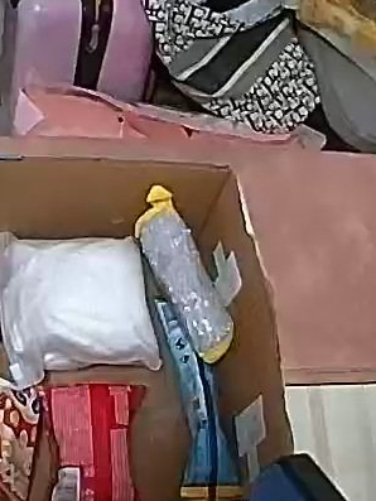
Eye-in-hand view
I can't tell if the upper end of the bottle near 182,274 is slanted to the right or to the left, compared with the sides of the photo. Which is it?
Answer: Left
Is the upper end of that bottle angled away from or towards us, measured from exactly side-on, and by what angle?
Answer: 19 degrees away
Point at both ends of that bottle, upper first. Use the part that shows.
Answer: 141,192 and 222,357
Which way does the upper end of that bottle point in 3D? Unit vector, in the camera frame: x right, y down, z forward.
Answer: (-0.43, -0.84, 0.34)
